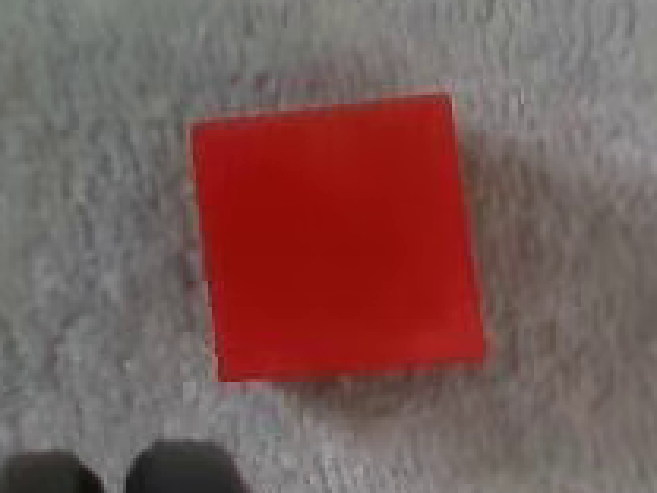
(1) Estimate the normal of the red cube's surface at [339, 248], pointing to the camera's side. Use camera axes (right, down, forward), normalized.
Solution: [-0.11, -0.05, -0.99]
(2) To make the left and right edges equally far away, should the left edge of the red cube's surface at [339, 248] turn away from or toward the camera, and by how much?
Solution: turn it toward the camera by 6°
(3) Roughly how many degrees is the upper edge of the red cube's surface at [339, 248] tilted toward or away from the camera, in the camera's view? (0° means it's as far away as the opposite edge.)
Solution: away from the camera by 3°
